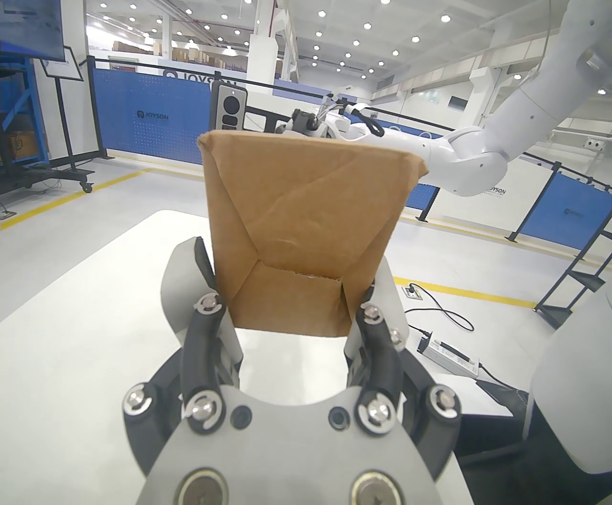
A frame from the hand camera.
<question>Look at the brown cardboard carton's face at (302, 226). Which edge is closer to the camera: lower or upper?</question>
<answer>upper</answer>
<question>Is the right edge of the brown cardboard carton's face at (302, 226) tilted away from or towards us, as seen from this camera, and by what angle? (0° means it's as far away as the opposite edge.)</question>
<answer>1 degree away</answer>
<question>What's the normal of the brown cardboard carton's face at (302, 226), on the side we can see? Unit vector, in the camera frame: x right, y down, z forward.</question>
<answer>[0.03, 0.49, -0.87]</answer>
